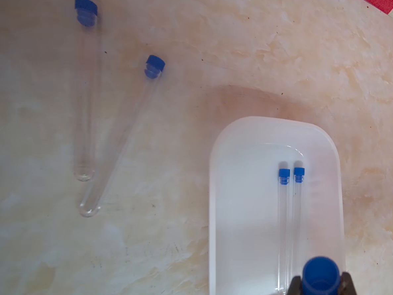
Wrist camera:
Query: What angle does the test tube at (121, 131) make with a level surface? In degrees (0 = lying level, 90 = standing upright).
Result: 0°
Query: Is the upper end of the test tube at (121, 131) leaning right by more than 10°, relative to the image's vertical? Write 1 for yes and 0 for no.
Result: 1
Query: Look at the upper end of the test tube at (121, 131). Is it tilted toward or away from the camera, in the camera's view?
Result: away
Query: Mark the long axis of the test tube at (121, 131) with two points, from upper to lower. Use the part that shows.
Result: (157, 56) and (81, 216)
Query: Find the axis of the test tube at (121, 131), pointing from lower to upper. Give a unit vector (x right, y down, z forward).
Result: (0.34, -0.92, 0.18)
